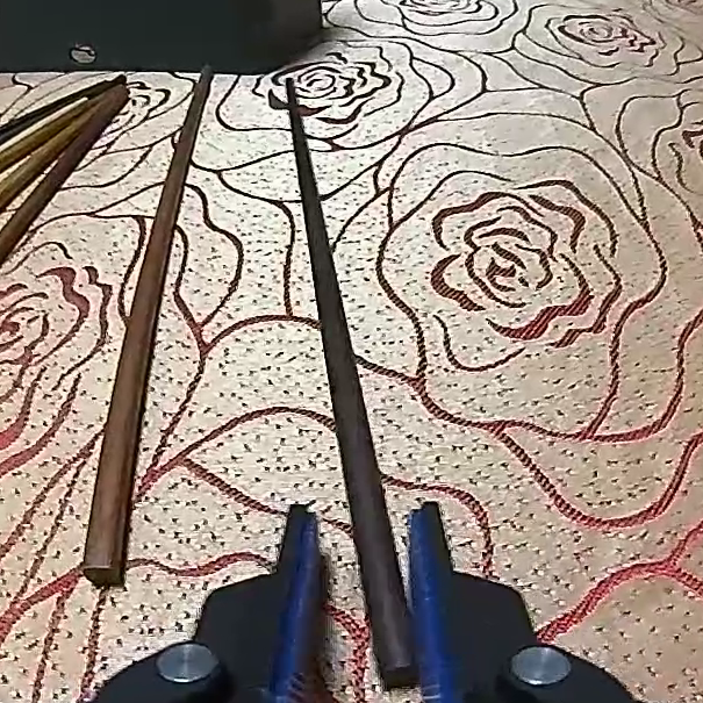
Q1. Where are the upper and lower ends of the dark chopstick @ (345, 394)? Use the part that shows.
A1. (292, 101) and (401, 686)

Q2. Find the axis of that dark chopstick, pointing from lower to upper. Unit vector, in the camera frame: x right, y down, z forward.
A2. x=-0.14, y=-0.67, z=0.73

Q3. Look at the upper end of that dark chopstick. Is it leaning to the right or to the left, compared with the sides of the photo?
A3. To the left

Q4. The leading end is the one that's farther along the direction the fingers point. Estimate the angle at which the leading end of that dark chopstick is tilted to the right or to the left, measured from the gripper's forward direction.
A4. 10° to the left

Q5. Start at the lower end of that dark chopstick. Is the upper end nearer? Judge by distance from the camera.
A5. No

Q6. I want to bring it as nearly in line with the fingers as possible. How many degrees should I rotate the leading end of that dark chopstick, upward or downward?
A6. Turn it 28° downward

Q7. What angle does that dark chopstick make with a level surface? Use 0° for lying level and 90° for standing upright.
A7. 1°

